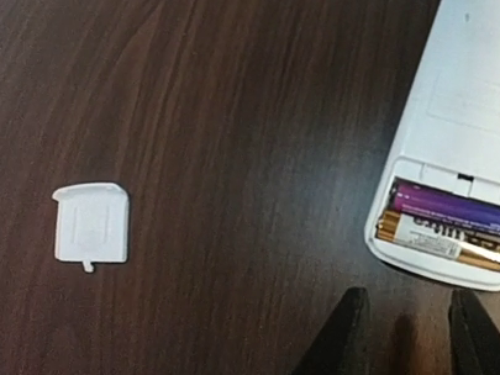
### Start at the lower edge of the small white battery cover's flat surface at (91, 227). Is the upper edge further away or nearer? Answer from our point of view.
Further away.

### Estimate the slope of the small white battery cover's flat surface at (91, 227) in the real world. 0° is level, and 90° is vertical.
1°.

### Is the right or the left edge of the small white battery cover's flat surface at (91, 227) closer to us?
Right.

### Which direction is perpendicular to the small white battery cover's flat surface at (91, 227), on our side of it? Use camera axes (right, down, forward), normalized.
[-0.40, -0.22, -0.89]

